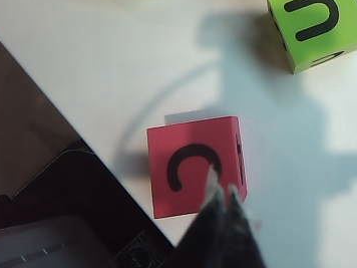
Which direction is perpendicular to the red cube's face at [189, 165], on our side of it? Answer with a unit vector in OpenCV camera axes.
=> [-0.21, 0.03, -0.98]
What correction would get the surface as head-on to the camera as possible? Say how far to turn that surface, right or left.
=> turn it right by 11°
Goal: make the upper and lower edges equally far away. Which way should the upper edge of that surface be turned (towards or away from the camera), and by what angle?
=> turn it away from the camera by 5°
